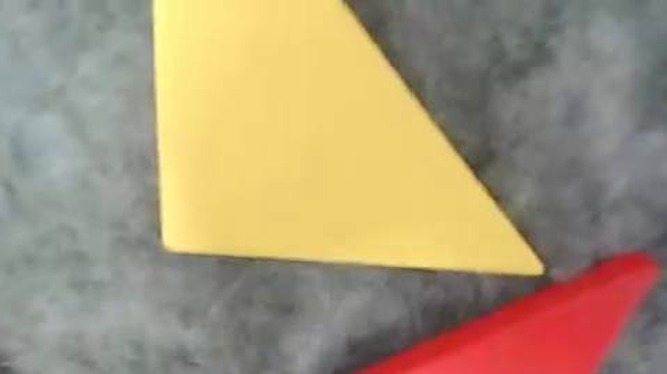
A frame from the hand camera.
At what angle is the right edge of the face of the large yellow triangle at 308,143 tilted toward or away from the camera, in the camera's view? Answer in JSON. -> {"direction": "none", "degrees": 0}
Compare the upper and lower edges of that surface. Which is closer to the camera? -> Upper.
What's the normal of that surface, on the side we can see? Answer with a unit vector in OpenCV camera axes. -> x=0.04, y=0.22, z=-0.98
